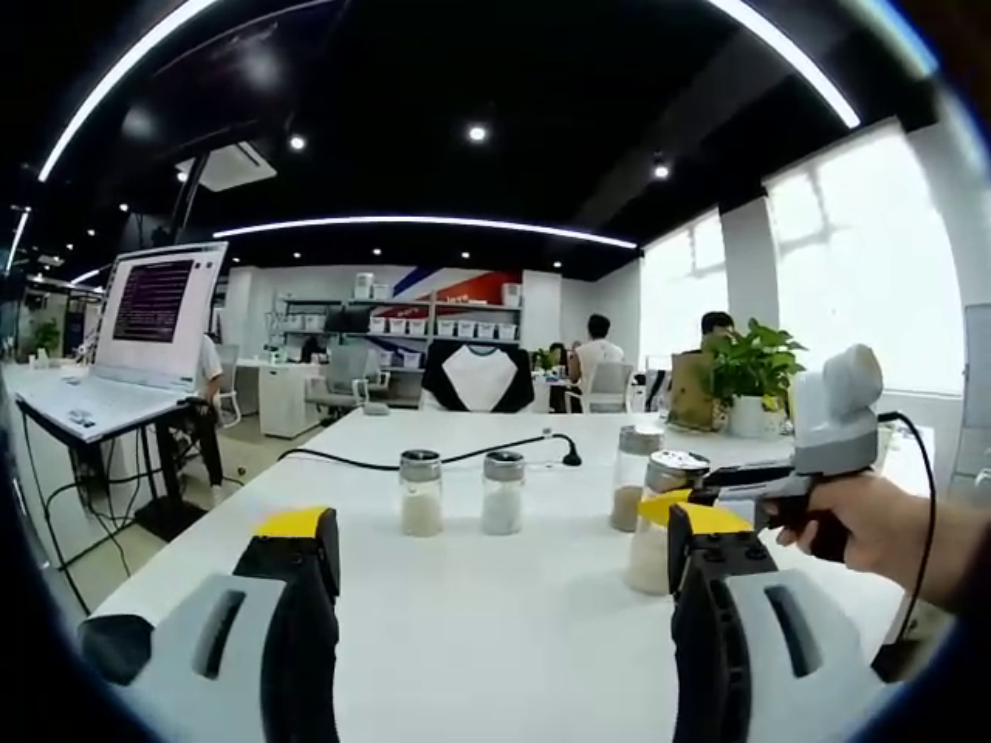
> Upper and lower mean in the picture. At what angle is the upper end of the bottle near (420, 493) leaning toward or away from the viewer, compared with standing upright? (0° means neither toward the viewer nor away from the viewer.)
Away by 1 deg
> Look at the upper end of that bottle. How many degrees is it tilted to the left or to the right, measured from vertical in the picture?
0 deg
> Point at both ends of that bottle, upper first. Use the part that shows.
(421, 450) and (421, 536)
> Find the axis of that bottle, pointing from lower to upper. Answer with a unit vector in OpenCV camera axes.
(0.07, -1.00, -0.02)
